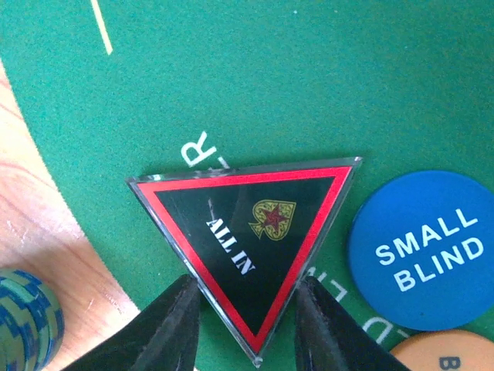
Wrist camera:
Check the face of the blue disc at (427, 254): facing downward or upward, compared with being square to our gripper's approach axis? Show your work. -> Normal (right, down, forward): (-0.07, 0.04, -1.00)
Fingers: (0.02, -0.44, 0.90)
Result: up
